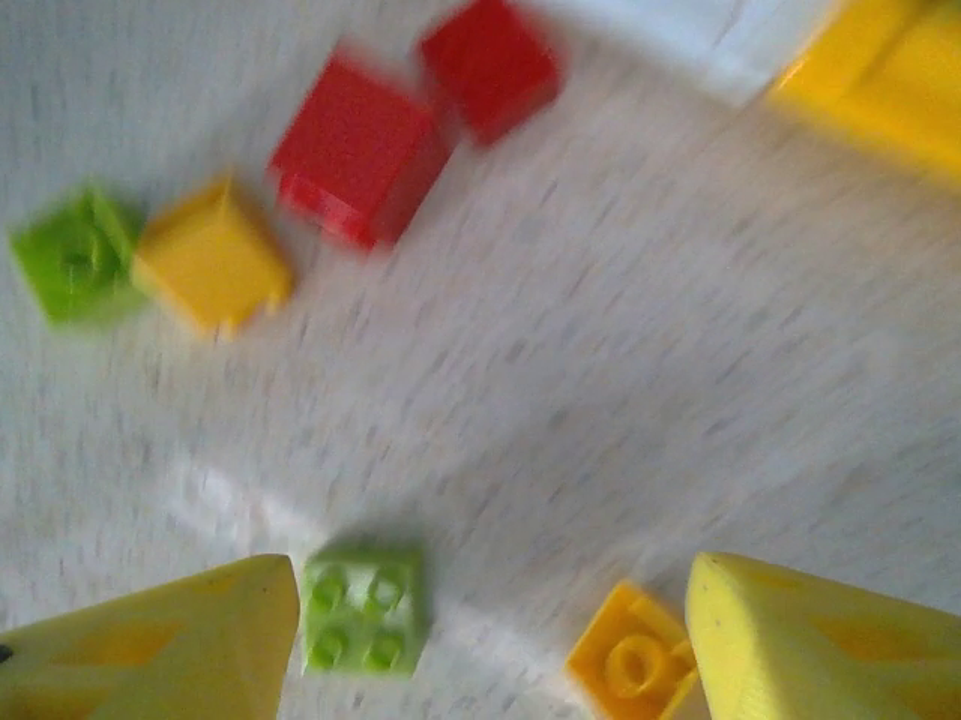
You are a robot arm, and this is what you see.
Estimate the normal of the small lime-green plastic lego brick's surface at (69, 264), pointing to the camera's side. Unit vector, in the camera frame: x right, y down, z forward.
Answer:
x=-0.04, y=-0.08, z=-1.00
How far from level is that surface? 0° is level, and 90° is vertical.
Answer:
5°
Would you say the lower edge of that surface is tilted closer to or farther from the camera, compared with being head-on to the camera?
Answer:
closer
